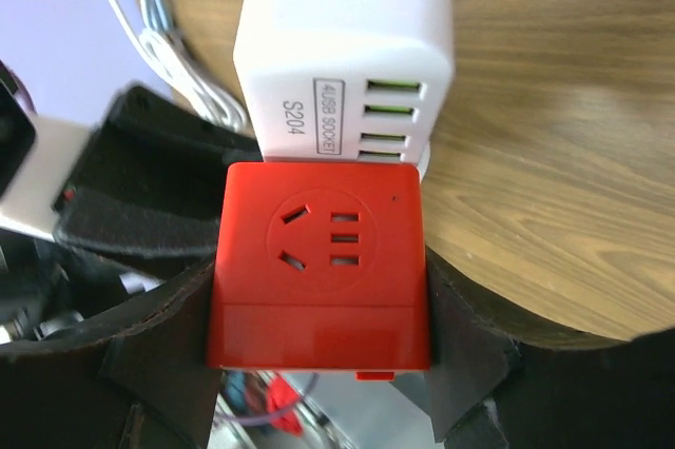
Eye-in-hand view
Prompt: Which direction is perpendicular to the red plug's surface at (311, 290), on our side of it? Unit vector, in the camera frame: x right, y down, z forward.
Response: x=0.00, y=-0.28, z=-0.96

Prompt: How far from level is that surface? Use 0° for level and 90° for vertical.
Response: 71 degrees

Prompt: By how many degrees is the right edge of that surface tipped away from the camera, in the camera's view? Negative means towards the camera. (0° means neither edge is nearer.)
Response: -4

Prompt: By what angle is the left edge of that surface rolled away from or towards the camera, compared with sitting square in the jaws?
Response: 1 degree towards

